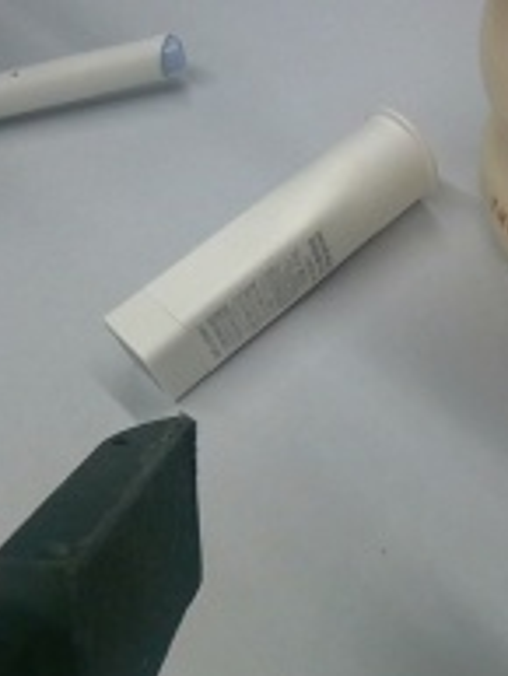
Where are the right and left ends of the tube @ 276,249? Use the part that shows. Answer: 423,142 and 132,356
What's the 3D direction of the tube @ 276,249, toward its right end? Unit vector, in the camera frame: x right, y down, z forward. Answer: x=0.78, y=-0.60, z=0.18
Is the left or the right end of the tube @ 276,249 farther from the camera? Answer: Right
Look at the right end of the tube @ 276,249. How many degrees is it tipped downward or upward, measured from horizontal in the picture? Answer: Up by 36 degrees
